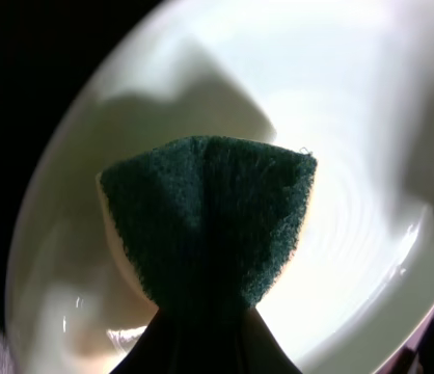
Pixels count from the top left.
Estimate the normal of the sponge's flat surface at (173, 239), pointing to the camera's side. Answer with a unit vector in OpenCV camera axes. (0.02, -0.12, -0.99)
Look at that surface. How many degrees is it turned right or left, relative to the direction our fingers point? 1° left
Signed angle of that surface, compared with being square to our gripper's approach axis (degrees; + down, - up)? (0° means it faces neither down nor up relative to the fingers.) -33
